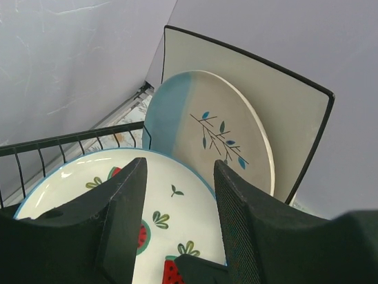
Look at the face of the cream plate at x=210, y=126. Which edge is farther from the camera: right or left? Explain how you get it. Normal (right, down, forward): x=-0.73, y=0.17, z=-0.66
Result: The left edge.
